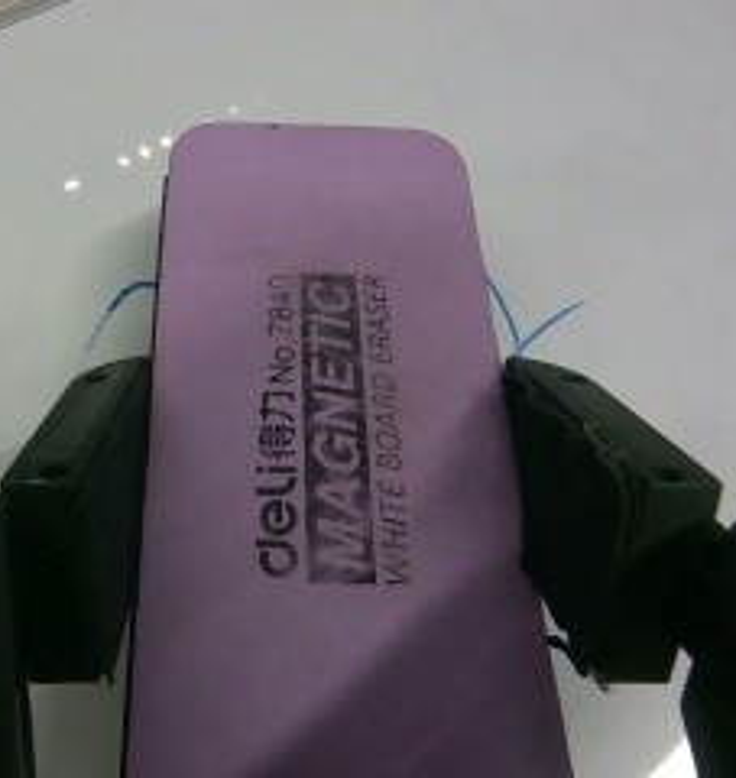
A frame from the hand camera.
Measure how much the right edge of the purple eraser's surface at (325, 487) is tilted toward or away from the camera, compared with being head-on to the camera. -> 8 deg away from the camera.
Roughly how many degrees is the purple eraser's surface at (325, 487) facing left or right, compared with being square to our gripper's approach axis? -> 4 deg right.
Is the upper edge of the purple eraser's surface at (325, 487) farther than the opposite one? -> Yep.
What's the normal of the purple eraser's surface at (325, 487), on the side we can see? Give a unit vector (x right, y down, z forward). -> (0.18, -0.43, -0.88)
